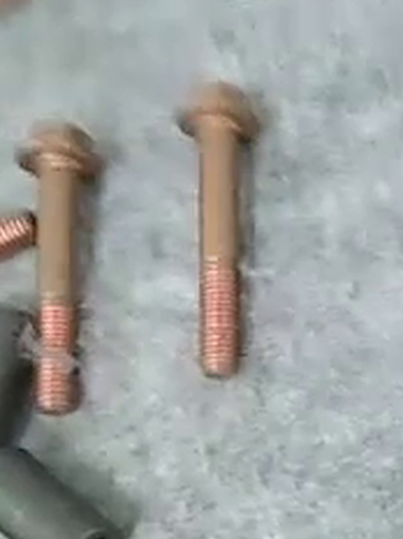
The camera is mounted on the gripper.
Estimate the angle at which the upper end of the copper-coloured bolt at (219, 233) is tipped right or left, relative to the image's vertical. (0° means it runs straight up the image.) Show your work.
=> Ends: upper (218, 82); lower (218, 376)
Result: 0°.
